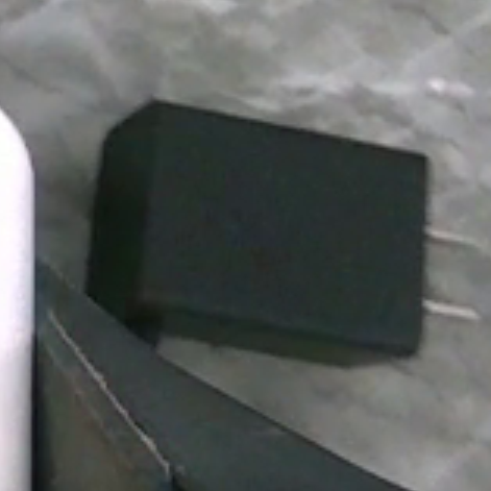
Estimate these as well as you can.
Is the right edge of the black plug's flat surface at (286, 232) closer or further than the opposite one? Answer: further
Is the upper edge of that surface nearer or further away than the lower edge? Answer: further away
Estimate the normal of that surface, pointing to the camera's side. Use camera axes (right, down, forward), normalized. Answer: x=0.44, y=-0.15, z=-0.89
